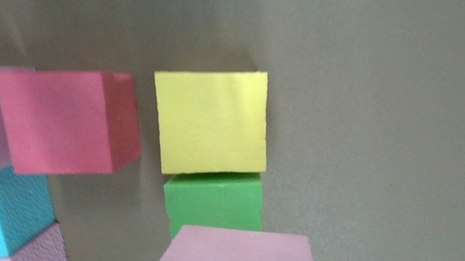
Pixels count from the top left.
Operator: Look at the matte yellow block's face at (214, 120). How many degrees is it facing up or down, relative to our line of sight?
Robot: 6 degrees down
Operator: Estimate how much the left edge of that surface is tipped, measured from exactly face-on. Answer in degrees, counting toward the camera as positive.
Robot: -4
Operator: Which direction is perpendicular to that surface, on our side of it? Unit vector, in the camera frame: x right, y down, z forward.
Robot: [-0.02, 0.14, -0.99]
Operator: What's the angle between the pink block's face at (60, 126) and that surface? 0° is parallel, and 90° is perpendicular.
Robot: 0 degrees
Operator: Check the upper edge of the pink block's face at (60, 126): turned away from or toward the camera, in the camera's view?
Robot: Toward the camera
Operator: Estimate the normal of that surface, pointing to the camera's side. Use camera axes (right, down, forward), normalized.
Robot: [-0.02, 0.13, -0.99]
